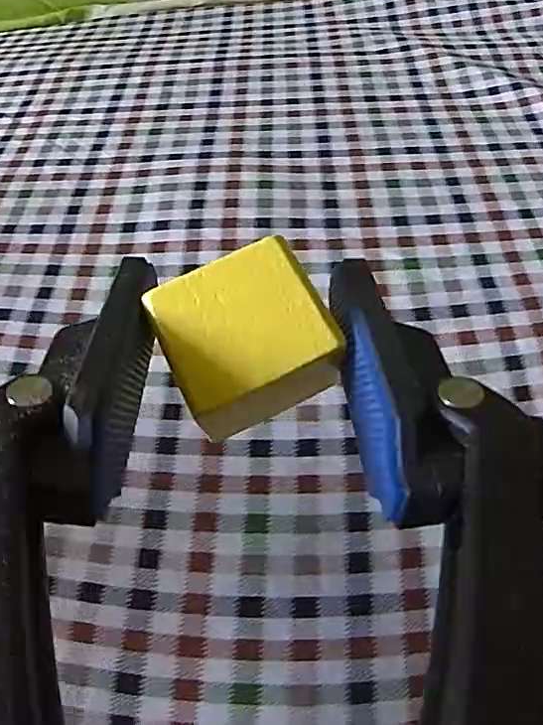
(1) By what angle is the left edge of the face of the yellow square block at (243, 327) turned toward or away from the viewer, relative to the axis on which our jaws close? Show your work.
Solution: Normal (right, down, forward): (-0.06, -0.22, -0.97)
Line between the fingertips: (1.00, -0.01, 0.05)
Result: away by 6°
